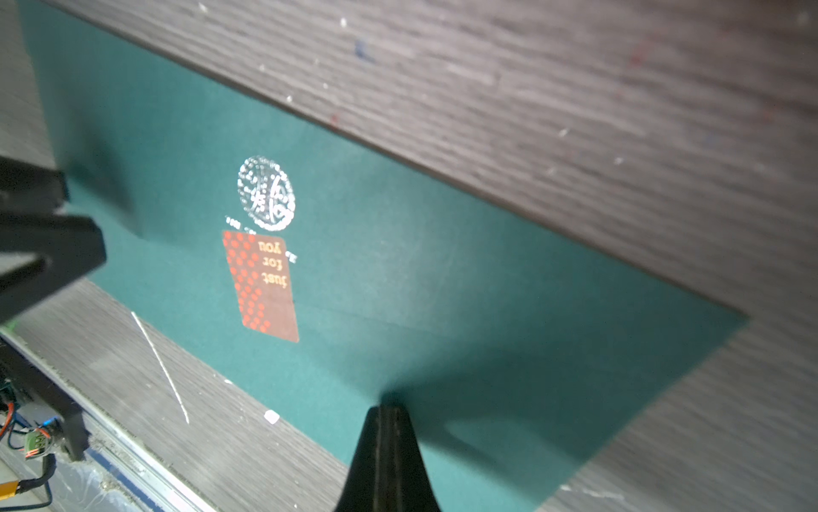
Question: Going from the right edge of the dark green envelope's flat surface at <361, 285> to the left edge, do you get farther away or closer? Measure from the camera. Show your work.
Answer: Normal (right, down, forward): [-0.32, 0.35, -0.88]
Result: Farther away

